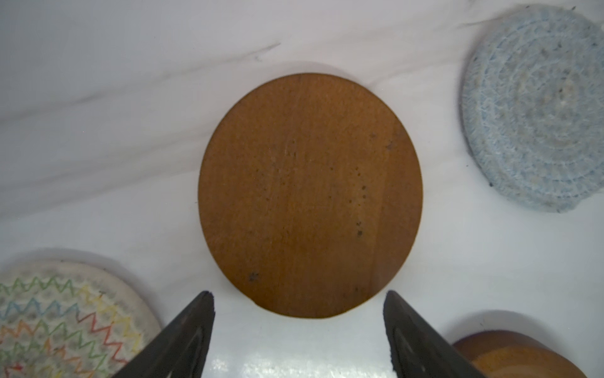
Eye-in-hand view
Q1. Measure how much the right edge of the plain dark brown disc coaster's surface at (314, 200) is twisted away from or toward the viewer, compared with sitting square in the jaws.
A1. 3 degrees away

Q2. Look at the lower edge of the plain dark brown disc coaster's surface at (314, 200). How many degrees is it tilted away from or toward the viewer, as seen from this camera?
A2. 5 degrees away

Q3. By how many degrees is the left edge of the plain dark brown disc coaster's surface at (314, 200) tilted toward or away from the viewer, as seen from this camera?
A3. 7 degrees toward

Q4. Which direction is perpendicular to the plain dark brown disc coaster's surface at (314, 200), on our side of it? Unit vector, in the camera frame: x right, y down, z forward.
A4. [0.07, 0.05, -1.00]

